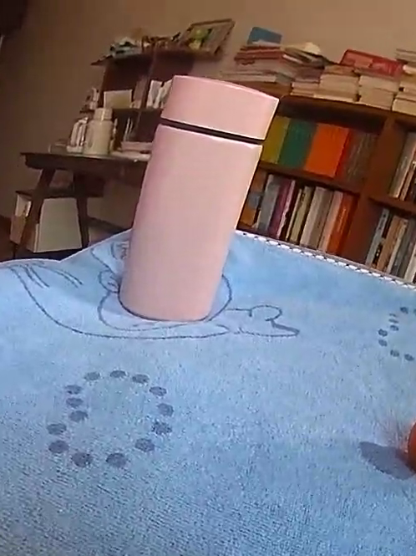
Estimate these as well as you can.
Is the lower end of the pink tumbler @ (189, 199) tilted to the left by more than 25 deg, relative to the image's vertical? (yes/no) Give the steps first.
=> Ends: lower (159, 320); upper (227, 82)
Result: No
